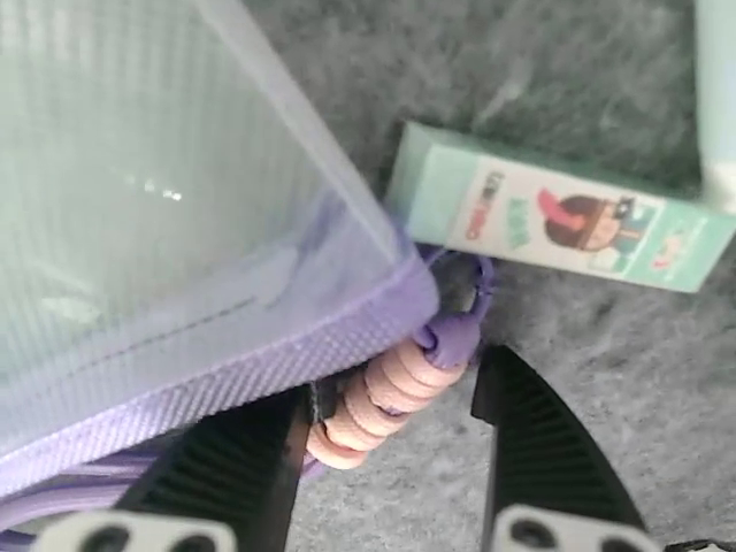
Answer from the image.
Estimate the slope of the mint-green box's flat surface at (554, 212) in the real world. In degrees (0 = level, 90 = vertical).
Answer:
5 degrees
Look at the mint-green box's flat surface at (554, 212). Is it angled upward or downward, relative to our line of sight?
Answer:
down
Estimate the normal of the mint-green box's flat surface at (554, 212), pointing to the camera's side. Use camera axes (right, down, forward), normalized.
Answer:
x=0.06, y=0.49, z=-0.87
